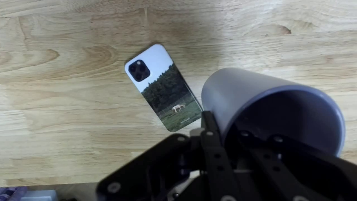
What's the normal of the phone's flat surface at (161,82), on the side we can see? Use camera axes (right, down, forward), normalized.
[0.01, 0.36, -0.93]
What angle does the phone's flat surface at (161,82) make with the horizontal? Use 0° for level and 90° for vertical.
1 degree
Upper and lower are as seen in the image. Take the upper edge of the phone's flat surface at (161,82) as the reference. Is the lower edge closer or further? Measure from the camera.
Further
